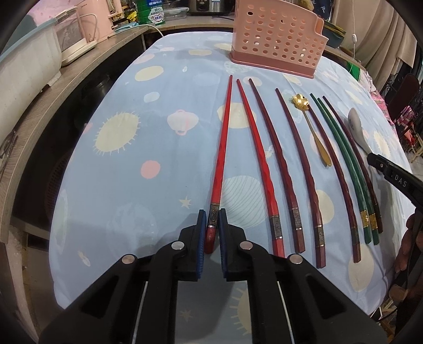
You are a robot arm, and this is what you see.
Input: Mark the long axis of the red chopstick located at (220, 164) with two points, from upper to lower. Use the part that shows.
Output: (231, 75) and (207, 253)
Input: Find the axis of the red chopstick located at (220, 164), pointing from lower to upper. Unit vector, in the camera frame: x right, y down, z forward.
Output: (0.14, -0.87, 0.47)
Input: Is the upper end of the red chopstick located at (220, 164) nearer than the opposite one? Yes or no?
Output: No.
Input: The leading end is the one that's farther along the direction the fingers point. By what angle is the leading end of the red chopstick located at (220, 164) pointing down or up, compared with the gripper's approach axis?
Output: 47 degrees up.
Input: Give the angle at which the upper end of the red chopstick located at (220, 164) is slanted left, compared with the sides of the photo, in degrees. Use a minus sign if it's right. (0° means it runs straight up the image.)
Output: -8
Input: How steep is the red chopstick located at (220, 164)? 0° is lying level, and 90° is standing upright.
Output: 1 degree.
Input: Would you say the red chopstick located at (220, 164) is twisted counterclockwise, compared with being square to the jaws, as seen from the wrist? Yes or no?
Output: No.
